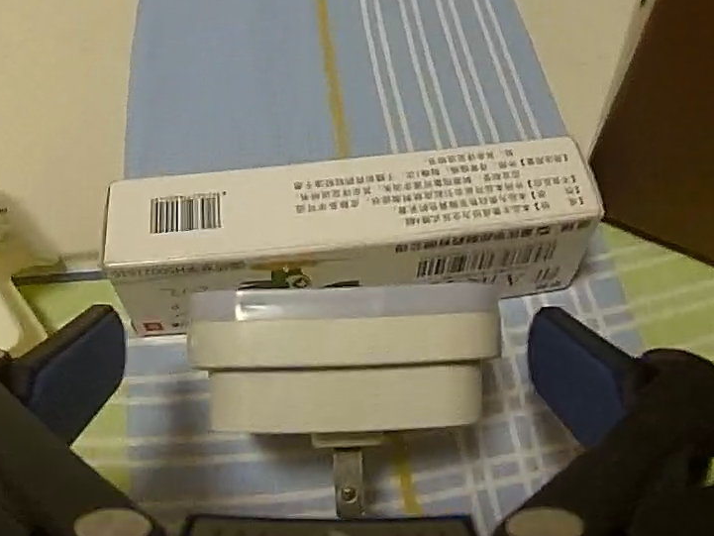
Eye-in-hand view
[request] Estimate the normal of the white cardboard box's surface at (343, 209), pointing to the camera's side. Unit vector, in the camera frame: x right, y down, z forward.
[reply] [0.01, -0.46, -0.89]
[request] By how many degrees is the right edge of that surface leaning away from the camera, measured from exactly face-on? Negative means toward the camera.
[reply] 0
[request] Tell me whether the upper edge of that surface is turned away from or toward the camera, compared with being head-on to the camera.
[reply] away
